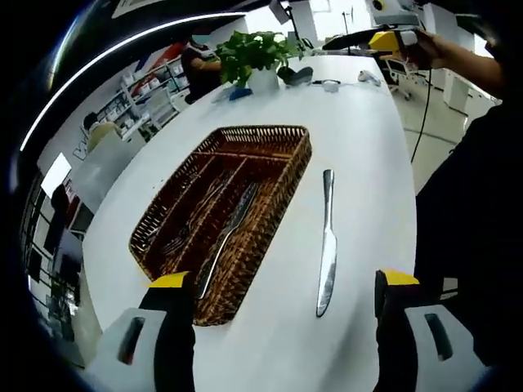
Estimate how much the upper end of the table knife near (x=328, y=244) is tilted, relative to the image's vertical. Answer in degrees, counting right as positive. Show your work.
Ends: upper (x=327, y=169); lower (x=323, y=317)
Result: 2
